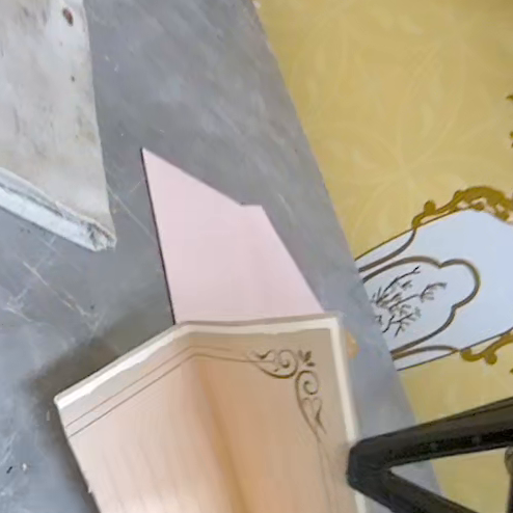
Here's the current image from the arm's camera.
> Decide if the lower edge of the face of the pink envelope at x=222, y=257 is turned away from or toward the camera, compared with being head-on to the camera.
Toward
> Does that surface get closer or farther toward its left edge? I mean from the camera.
Closer
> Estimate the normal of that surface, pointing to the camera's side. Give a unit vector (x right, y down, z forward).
x=0.81, y=-0.43, z=-0.40
